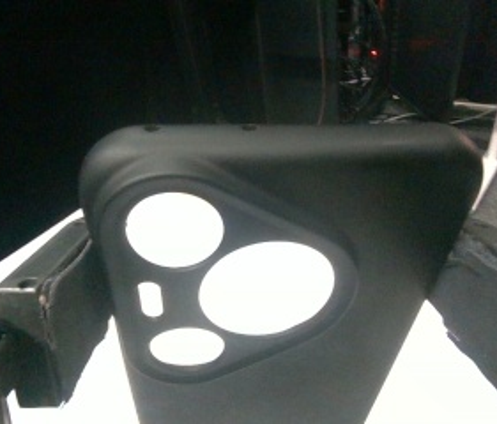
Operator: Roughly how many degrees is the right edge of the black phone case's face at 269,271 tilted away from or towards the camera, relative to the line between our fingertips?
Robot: 4° away.
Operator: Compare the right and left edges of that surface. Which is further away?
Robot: Right.
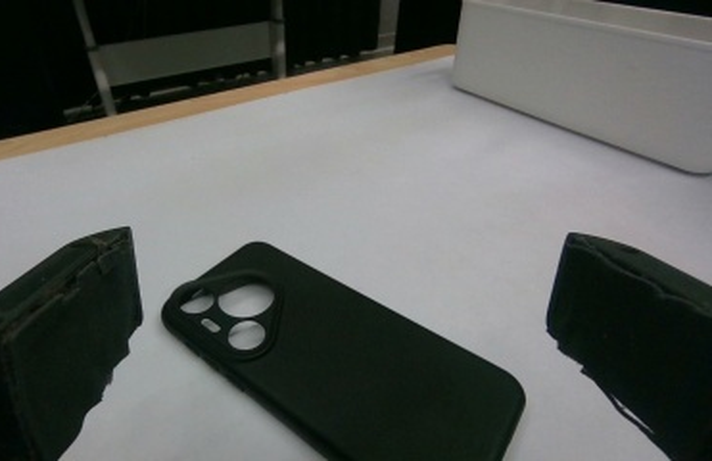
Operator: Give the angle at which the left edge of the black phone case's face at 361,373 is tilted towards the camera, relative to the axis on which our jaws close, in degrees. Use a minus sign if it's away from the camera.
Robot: 0
